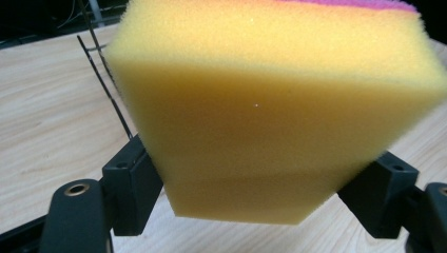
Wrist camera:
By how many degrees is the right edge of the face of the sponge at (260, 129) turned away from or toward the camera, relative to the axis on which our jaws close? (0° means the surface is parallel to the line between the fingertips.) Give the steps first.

Normal (right, down, forward): [-0.07, 0.80, -0.60]
Line between the fingertips: [1.00, 0.00, 0.00]
Result: toward the camera by 4°

